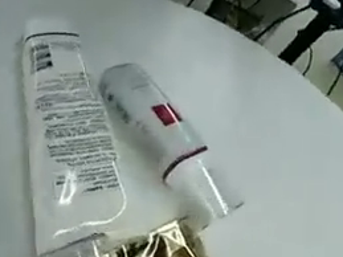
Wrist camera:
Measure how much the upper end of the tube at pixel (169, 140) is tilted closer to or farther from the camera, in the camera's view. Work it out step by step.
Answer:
Ends: upper (110, 66); lower (221, 218)
Axis, lower to upper (right, down, forward): x=-0.55, y=-0.78, z=0.31
Result: farther by 18 degrees
